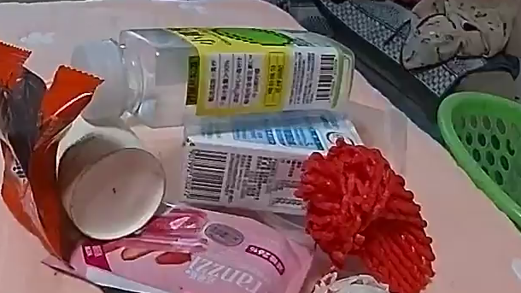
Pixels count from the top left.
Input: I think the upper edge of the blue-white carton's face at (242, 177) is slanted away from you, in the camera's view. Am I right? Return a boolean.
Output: false
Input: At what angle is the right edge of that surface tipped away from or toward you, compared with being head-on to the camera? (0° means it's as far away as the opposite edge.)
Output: 7 degrees away
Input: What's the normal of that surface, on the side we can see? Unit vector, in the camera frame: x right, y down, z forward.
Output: x=0.13, y=0.48, z=-0.87
